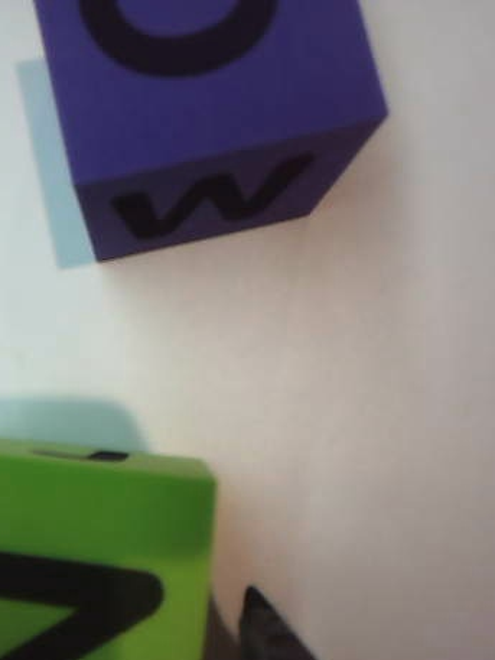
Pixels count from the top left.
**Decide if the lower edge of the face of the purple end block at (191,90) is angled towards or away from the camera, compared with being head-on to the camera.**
Towards the camera.

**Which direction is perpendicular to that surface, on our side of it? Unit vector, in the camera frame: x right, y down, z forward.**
x=0.15, y=-0.12, z=-0.98

